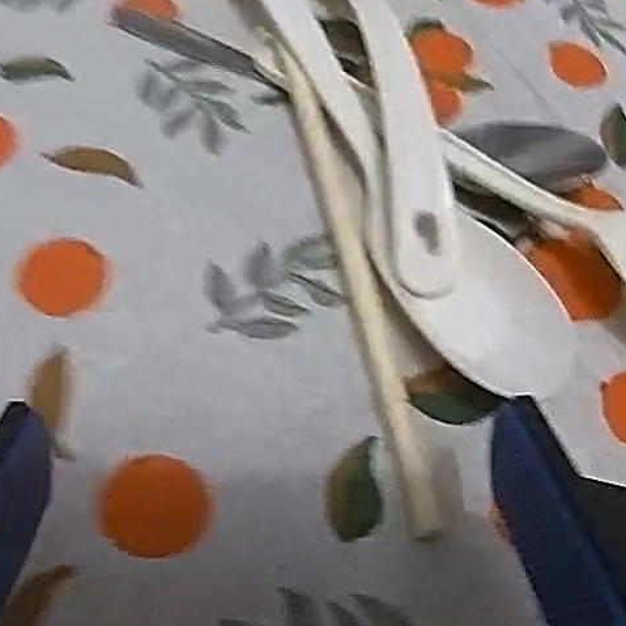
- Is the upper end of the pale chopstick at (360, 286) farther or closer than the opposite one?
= farther
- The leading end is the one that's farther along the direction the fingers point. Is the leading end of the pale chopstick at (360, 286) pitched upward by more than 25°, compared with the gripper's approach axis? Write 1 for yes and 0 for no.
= 1
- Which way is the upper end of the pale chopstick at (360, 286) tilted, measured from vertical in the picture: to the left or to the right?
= left
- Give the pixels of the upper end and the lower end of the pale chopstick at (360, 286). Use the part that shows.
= (284, 35) and (431, 538)
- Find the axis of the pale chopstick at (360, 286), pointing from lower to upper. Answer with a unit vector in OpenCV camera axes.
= x=-0.22, y=-0.87, z=0.45
